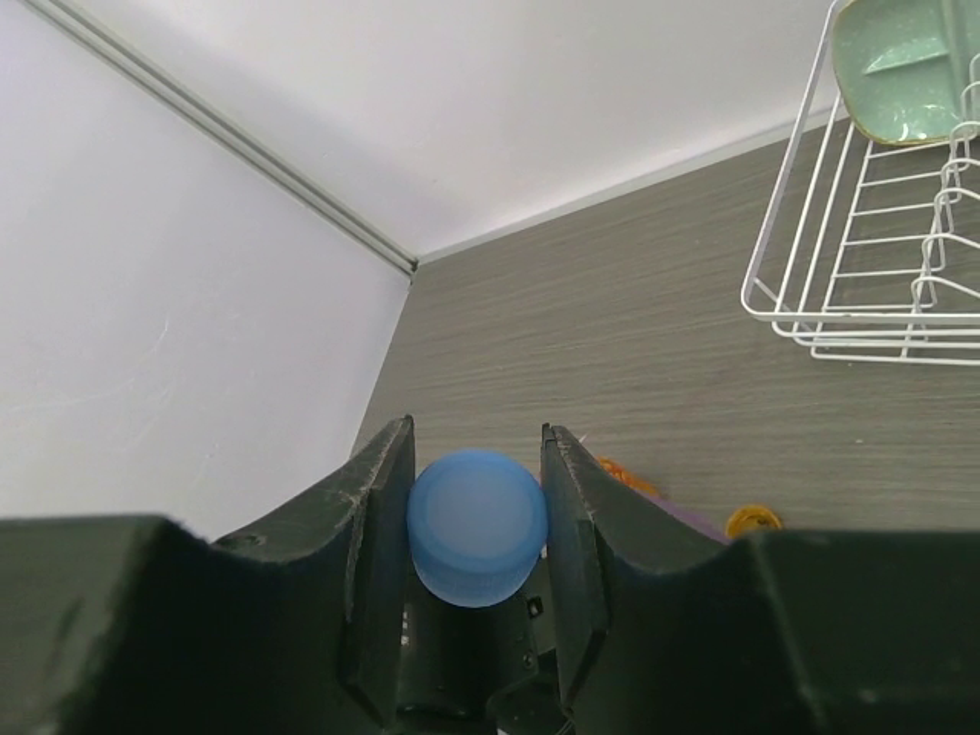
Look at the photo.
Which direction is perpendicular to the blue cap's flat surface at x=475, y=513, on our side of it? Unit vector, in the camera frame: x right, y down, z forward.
x=0.11, y=-0.62, z=-0.77
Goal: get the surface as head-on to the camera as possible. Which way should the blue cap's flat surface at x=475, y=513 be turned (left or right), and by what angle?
Turn it left by 6 degrees.
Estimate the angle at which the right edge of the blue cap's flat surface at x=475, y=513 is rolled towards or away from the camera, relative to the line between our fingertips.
Away by 6 degrees.
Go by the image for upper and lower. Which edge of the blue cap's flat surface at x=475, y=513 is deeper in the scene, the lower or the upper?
Upper.
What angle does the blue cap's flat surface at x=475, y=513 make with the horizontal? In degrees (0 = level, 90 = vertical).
49 degrees.
